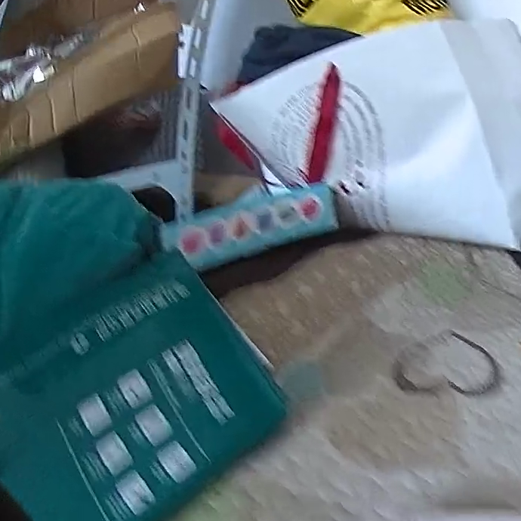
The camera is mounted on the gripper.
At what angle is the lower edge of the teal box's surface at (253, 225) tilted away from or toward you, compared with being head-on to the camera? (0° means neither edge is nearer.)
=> 5° toward me.
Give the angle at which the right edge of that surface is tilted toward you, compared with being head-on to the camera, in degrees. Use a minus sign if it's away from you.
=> -16
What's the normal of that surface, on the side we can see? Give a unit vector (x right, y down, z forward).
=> (0.30, -0.02, -0.95)
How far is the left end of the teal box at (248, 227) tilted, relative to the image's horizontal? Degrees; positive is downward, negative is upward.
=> 15
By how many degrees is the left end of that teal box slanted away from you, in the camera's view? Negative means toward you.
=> -17
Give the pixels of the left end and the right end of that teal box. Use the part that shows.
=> (162, 253) and (336, 207)
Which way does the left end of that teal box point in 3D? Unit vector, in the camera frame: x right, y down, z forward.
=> (-0.93, 0.22, -0.29)
